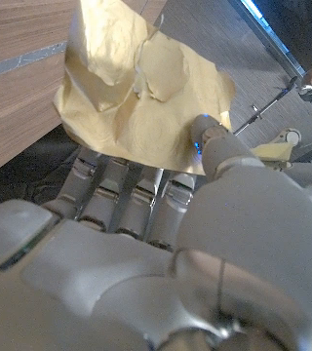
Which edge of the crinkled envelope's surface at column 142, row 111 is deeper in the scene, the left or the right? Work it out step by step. Normal (right, down, forward): (0.21, -0.14, -0.97)
Result: Right.
